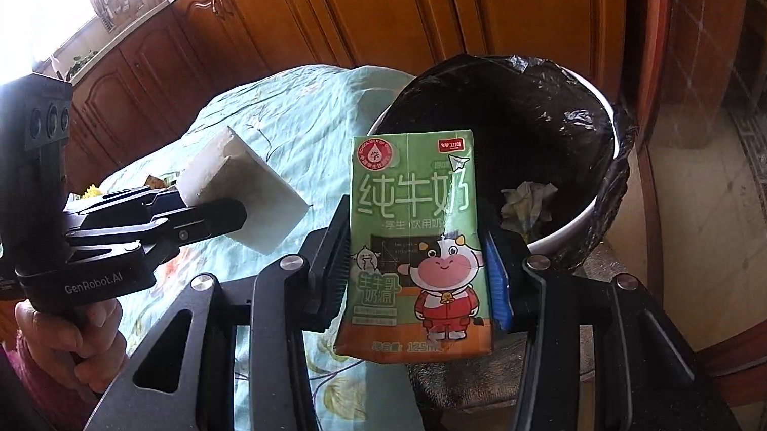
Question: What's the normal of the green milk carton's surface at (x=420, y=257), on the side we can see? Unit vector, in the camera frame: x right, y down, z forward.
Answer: x=-0.19, y=-0.30, z=-0.93

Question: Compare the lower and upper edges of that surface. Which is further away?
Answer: Upper

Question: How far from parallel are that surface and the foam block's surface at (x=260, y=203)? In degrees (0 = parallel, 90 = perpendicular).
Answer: 76°

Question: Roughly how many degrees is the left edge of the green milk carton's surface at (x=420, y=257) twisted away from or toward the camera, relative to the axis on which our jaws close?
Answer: Away by 7°

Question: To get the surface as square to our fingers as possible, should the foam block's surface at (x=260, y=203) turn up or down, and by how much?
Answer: Turn it up by 16°

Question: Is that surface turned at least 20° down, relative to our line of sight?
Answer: Yes

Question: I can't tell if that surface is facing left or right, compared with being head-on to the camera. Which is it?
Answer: Right

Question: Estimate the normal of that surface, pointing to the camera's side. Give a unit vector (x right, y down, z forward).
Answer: x=0.60, y=0.57, z=-0.56

